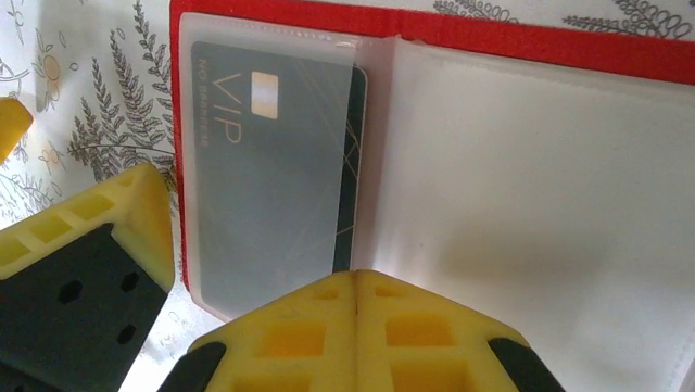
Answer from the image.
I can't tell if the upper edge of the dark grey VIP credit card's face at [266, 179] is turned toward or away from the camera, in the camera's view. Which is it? Toward the camera.
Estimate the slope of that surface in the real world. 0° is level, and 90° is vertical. 3°.
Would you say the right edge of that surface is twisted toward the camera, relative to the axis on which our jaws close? Yes.
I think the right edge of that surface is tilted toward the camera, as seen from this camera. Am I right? Yes.
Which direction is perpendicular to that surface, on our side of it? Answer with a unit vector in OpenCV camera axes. [-0.50, 0.37, -0.78]
